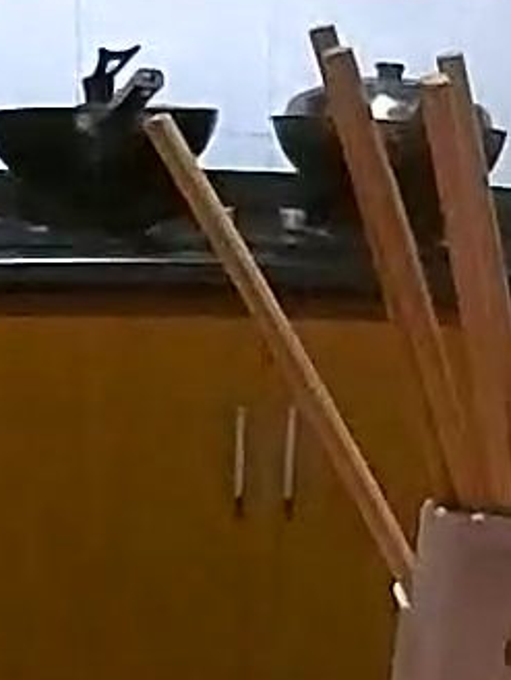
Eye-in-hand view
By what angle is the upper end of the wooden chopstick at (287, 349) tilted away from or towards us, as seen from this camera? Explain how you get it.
Ends: upper (150, 114); lower (416, 590)
Axis, lower to upper (right, down, forward): [-0.48, -0.87, -0.12]
Result: Towards by 8°
